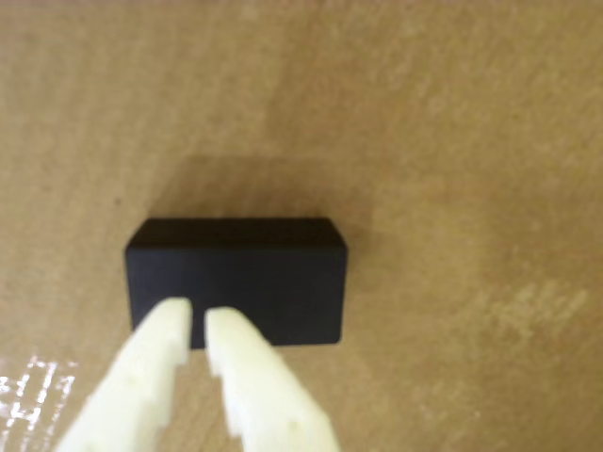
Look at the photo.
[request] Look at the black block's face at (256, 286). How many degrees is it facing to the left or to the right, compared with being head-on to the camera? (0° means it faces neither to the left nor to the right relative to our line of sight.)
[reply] 5° right
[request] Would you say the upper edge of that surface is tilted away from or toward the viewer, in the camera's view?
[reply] Toward
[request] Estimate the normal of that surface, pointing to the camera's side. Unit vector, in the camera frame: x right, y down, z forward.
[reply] [0.12, 0.40, -0.91]
